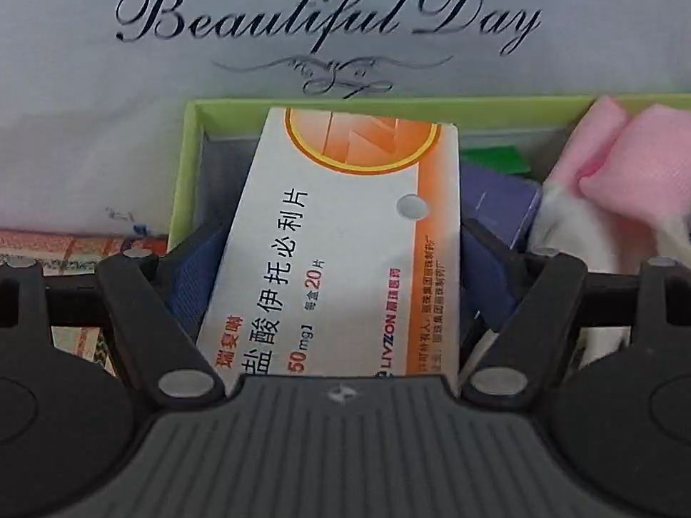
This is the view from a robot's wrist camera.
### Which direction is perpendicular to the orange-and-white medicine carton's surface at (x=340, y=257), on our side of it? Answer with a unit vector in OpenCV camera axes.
x=0.07, y=-0.43, z=-0.90

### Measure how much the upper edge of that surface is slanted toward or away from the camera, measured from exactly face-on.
26° away

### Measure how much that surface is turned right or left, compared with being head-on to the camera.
4° right

